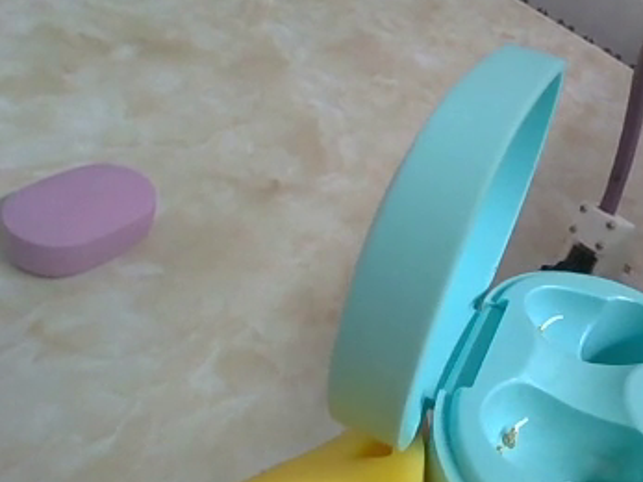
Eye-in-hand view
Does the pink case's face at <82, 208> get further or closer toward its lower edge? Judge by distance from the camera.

closer

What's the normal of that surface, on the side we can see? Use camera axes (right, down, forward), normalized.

(0.18, -0.67, -0.72)

